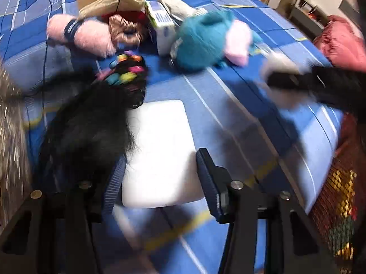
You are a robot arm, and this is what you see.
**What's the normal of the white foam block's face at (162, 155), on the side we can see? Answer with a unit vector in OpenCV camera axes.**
x=0.18, y=-0.31, z=-0.93

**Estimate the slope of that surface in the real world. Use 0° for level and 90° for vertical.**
4 degrees

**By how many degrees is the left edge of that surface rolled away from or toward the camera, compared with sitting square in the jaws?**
toward by 3 degrees

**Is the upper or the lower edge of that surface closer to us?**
lower

